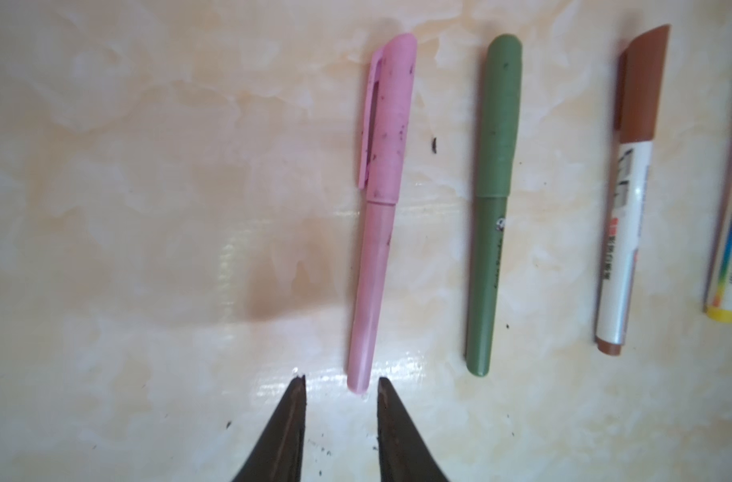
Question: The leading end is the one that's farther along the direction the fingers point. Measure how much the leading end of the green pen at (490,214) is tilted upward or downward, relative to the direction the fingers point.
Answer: up by 74 degrees

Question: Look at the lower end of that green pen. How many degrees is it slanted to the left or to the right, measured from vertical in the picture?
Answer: left by 5 degrees

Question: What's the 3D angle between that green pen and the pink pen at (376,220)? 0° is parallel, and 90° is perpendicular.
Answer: 6 degrees

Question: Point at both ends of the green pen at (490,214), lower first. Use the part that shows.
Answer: (475,375) and (506,33)

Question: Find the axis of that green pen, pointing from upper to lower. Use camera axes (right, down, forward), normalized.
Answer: (-0.01, 0.98, 0.21)

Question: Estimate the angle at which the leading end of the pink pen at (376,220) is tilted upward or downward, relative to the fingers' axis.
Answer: up by 73 degrees

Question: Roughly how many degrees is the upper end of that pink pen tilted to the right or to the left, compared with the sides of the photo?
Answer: right by 6 degrees

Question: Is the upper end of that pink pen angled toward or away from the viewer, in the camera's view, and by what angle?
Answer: toward by 8 degrees

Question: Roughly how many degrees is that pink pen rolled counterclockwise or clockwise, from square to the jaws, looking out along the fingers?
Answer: CW by 5 degrees

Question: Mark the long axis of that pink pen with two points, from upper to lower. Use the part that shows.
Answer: (395,33) and (358,393)

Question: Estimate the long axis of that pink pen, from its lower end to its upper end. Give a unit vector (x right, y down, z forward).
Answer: (0.10, -0.98, -0.18)

